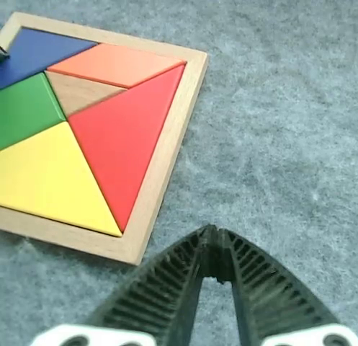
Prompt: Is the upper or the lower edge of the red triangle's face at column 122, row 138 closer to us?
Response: lower

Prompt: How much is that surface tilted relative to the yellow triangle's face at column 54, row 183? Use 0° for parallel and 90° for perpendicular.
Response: 1°

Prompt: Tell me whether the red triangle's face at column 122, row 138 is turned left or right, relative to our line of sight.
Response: left

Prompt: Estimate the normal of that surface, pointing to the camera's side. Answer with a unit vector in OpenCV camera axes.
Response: [-0.11, -0.35, -0.93]

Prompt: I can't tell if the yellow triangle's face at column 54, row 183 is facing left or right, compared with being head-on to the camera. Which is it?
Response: left

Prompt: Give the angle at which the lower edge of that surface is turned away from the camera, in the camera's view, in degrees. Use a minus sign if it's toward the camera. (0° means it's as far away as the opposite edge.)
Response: -20

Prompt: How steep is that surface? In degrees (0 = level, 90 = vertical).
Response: 2°

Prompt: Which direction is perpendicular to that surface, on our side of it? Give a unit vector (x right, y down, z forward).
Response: [-0.14, -0.34, -0.93]

